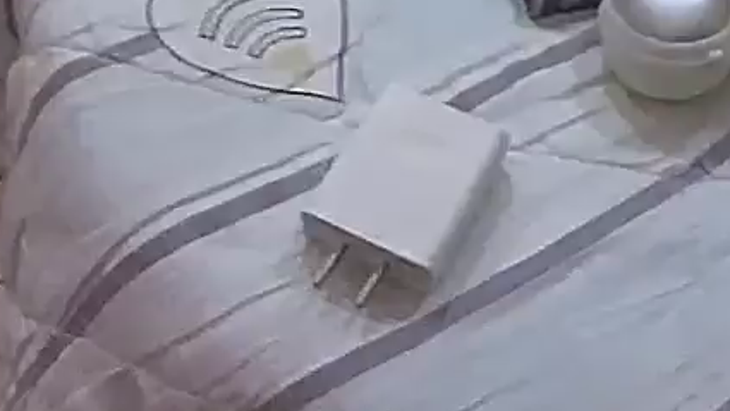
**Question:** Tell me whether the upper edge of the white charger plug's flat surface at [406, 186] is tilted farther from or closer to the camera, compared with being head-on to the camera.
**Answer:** farther from the camera

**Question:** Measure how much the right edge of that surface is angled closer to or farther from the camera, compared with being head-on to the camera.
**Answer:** 2° farther from the camera

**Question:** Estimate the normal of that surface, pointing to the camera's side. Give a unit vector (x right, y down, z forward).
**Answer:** (0.01, -0.41, -0.91)

